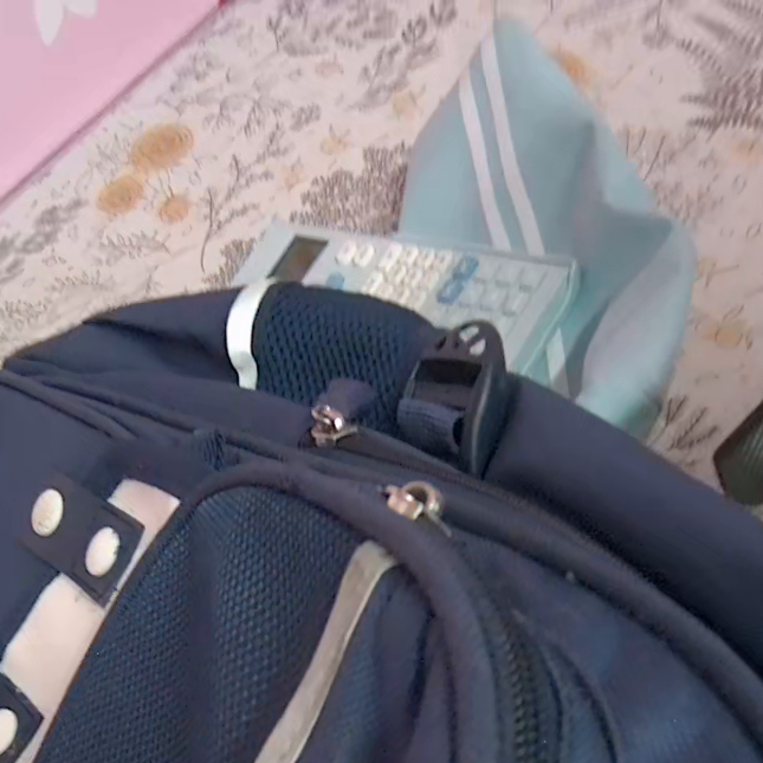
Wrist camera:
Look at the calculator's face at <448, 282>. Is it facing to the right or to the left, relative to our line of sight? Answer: Left
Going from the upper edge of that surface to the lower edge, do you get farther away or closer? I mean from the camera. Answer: Closer
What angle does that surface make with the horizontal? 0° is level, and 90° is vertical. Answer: 7 degrees
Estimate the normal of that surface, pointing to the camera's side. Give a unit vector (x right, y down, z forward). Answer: [-0.26, -0.71, -0.65]
